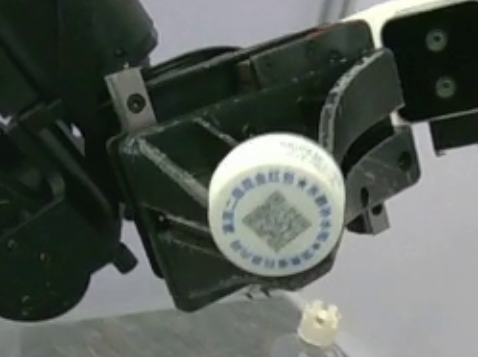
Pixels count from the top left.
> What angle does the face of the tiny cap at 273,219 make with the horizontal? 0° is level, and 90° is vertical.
83 deg.
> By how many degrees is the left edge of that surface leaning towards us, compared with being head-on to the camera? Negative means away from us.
-2
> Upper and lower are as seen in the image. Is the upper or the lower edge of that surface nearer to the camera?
Upper.
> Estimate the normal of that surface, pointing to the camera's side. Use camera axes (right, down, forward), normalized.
(-0.07, 0.46, -0.88)
